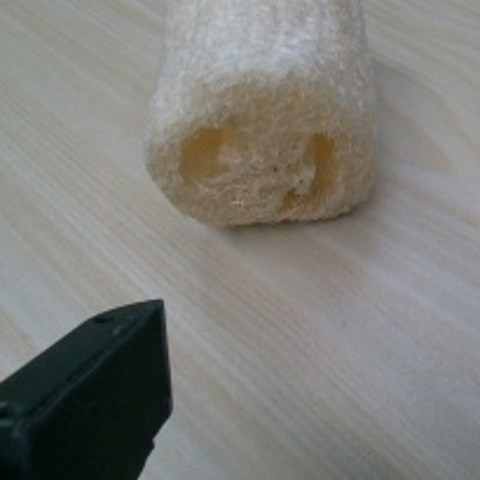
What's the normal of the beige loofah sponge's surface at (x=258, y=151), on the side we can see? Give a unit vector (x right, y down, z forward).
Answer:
x=0.08, y=0.84, z=-0.54
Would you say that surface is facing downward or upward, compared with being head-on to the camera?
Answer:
down
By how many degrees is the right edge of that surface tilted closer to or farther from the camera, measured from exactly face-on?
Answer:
farther by 7 degrees
